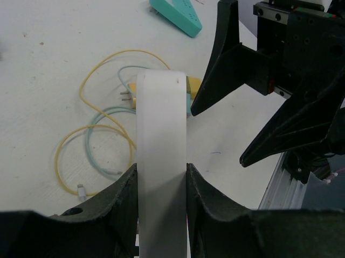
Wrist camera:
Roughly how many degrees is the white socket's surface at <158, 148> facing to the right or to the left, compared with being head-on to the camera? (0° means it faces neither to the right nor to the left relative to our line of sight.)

0°.

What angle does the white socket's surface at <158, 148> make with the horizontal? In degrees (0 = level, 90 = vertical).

31°.

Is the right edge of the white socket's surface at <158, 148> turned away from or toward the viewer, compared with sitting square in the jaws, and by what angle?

3° away.

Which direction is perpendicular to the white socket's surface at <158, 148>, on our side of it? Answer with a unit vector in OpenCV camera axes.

[0.06, 0.00, -1.00]

